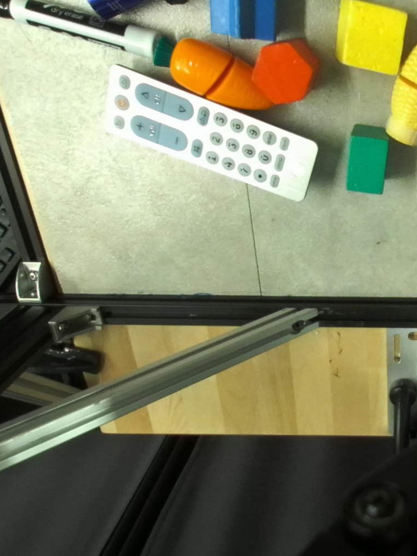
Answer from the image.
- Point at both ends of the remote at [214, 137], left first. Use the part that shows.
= [102, 93] and [311, 176]
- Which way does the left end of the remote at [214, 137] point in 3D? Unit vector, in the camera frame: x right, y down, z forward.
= (-0.92, -0.35, 0.18)
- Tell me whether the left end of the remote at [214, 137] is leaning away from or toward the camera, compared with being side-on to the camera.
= Away from the camera.
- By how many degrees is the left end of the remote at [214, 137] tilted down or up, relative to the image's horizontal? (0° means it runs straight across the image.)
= Up by 22 degrees.
